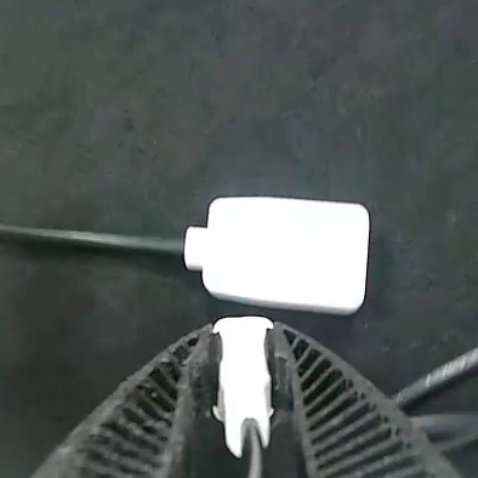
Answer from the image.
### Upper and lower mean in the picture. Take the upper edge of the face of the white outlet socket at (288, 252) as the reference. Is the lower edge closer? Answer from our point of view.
yes

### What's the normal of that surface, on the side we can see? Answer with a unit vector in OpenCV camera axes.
(-0.15, -0.21, -0.97)

